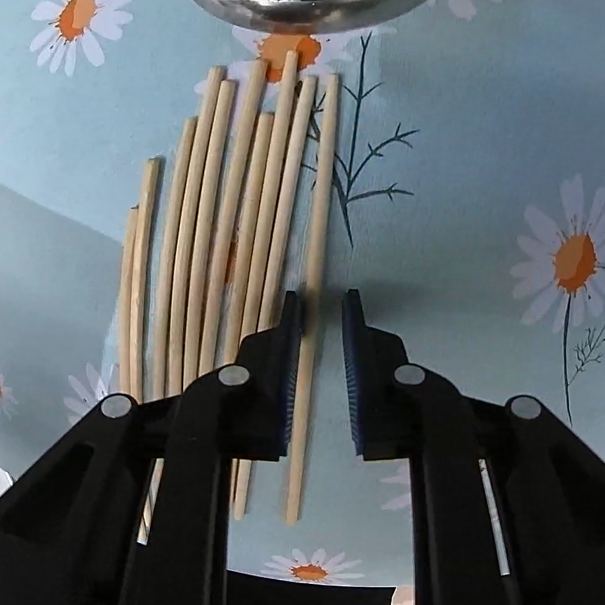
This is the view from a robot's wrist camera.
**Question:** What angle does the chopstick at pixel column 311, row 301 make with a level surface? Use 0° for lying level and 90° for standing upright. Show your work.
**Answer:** Ends: upper column 333, row 73; lower column 290, row 524
Axis, lower to upper (right, down, forward): (0.08, -0.95, -0.31)
Up: (-0.08, 0.30, -0.95)
Result: 0°

